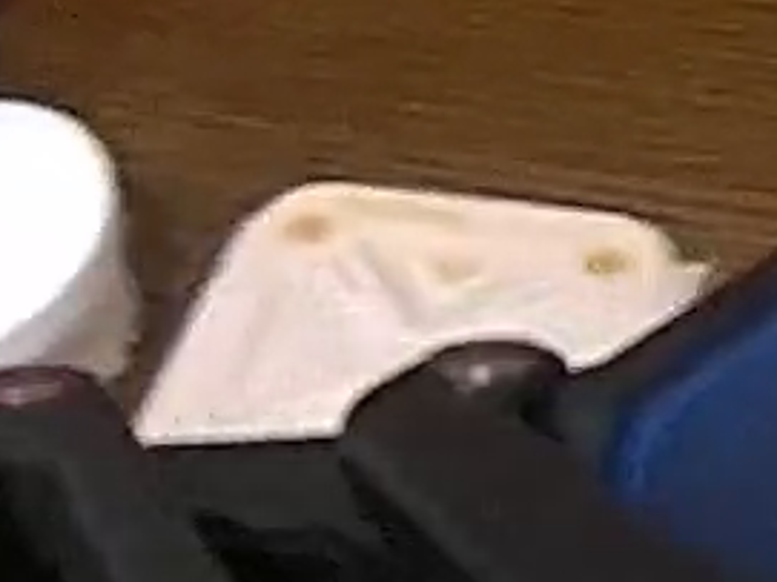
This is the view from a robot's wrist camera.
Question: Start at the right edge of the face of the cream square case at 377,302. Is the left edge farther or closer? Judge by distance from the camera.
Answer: Farther.

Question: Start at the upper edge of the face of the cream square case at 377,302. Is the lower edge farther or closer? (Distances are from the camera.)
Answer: Closer.

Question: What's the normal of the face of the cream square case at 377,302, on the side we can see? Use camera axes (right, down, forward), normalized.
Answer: [-0.24, -0.70, -0.67]

